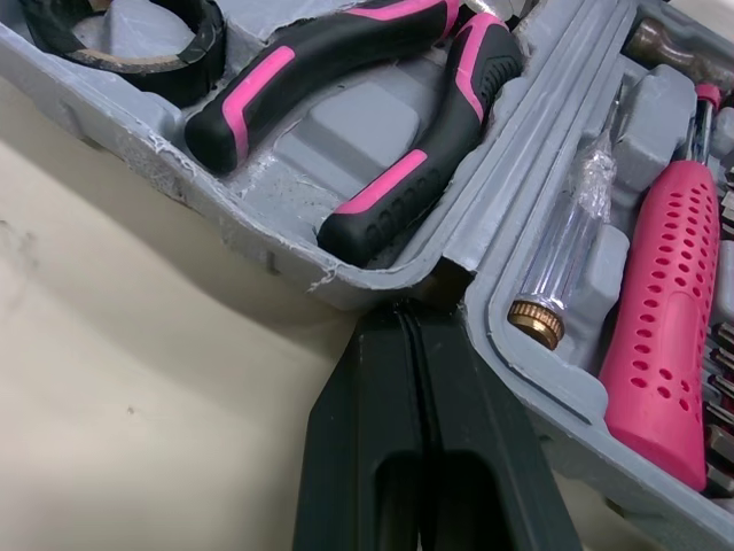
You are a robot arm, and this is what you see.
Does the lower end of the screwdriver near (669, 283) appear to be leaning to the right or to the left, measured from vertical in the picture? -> Left.
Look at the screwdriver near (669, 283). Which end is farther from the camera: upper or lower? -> Upper.
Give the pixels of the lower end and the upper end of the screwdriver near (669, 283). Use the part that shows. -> (633, 470) and (706, 84)
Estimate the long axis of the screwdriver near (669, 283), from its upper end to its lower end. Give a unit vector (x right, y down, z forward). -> x=-0.50, y=0.67, z=-0.55
